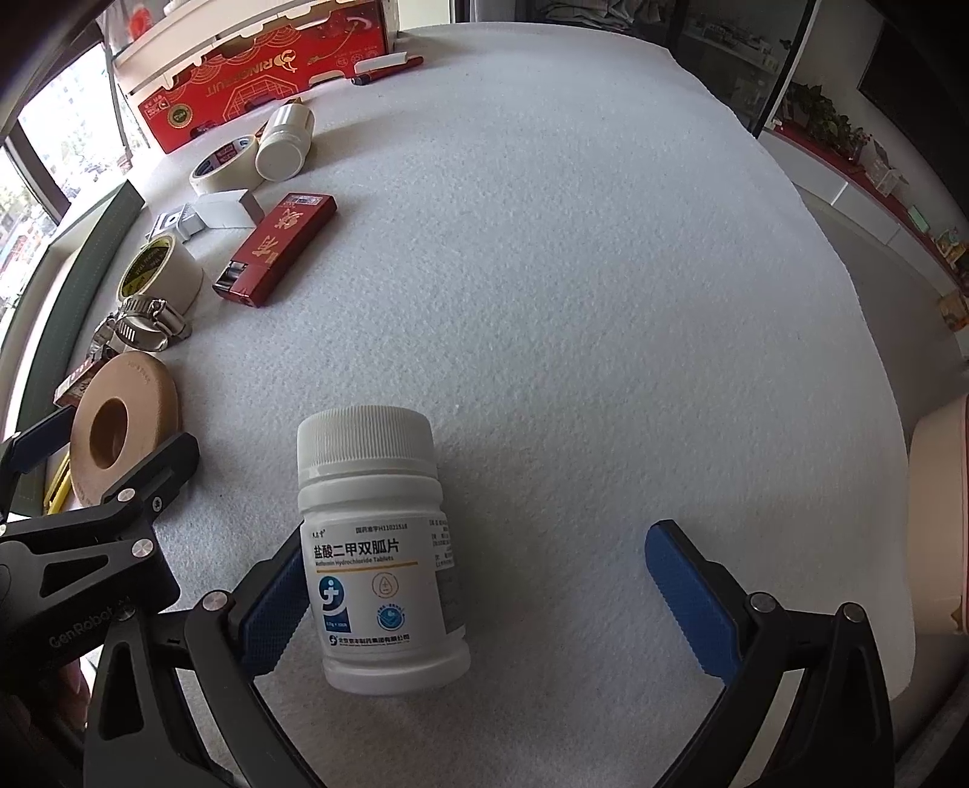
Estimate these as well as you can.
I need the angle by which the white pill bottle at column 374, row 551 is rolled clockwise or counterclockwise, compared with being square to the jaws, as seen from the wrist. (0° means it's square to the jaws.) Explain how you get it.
Ends: upper column 363, row 405; lower column 399, row 694
Axis, lower to upper (right, down, forward): (-0.13, -0.94, 0.32)
Fingers: (0.01, -0.20, 0.98)
Result: 9 degrees counterclockwise

